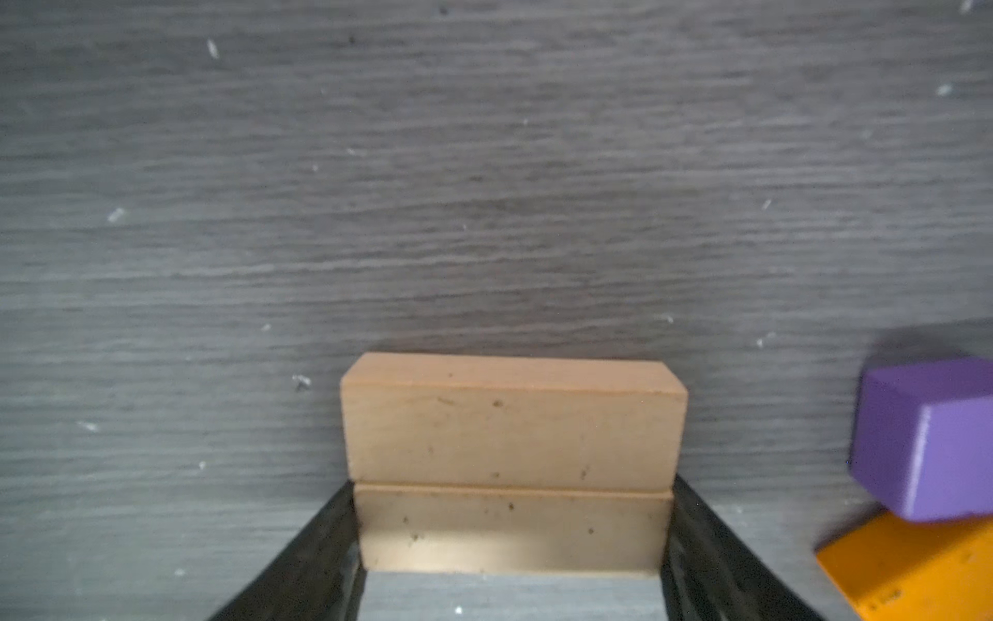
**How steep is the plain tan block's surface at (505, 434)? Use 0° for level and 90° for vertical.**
0°.

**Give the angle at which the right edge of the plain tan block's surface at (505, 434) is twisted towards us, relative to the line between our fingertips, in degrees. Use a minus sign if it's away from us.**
1

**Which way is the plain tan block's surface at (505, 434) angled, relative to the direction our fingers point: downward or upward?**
Upward.

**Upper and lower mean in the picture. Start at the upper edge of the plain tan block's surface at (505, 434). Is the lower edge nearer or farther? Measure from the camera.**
Farther.

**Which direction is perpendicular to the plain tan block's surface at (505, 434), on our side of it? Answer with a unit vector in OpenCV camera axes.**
[-0.04, 0.29, -0.96]

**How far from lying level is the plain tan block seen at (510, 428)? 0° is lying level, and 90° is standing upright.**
0°.

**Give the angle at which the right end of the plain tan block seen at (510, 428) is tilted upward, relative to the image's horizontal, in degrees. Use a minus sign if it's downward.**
-2

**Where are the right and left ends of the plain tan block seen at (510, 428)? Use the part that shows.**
(691, 435) and (334, 420)

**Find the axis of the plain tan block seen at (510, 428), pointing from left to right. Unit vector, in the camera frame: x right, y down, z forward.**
[1.00, 0.04, -0.02]

